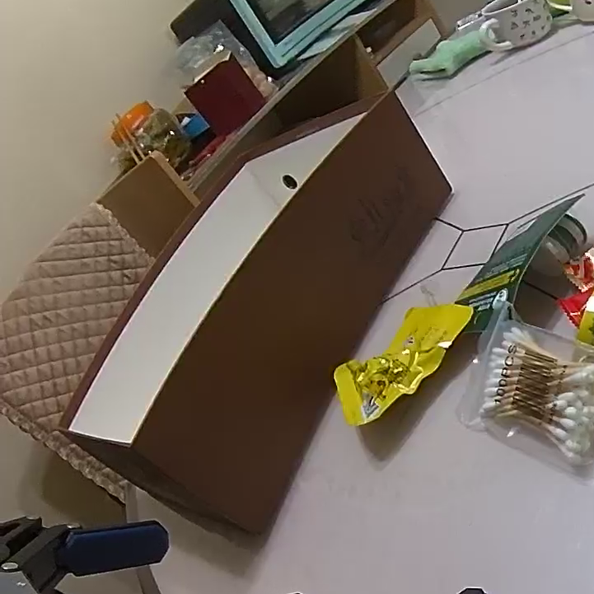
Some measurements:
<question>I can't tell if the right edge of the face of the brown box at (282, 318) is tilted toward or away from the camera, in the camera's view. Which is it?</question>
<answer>Away</answer>
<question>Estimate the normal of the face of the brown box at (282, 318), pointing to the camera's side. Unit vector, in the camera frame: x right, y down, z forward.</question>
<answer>(0.61, -0.04, -0.79)</answer>
